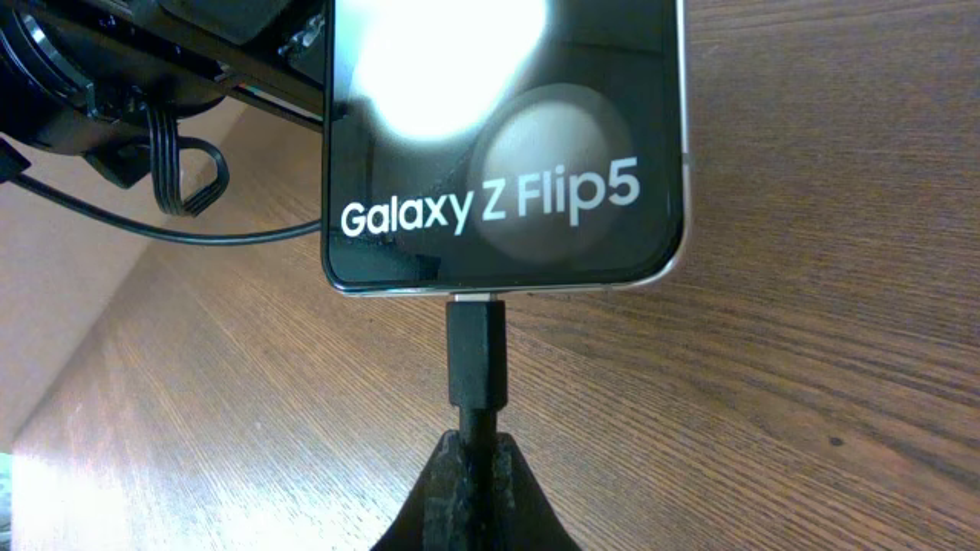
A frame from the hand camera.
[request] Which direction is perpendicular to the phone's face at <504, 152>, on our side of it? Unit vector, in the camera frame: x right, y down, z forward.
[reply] x=-0.40, y=-0.09, z=-0.91
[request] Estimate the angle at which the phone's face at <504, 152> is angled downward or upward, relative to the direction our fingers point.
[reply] upward by 30 degrees
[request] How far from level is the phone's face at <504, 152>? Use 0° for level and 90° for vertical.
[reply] 28 degrees
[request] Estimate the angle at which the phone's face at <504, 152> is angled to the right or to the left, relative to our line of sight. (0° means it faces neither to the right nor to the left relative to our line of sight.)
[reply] to the left by 23 degrees
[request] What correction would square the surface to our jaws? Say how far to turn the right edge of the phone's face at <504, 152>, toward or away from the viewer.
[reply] turn it away from the viewer by 24 degrees
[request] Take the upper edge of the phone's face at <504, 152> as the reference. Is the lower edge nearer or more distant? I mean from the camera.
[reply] nearer
